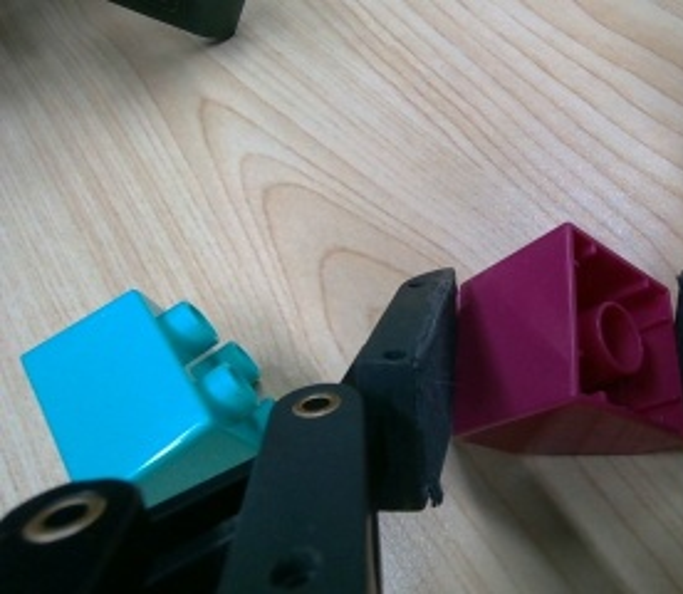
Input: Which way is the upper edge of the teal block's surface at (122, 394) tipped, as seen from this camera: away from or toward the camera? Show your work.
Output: Normal (right, down, forward): [-0.32, -0.52, -0.79]
Result: Away from the camera.
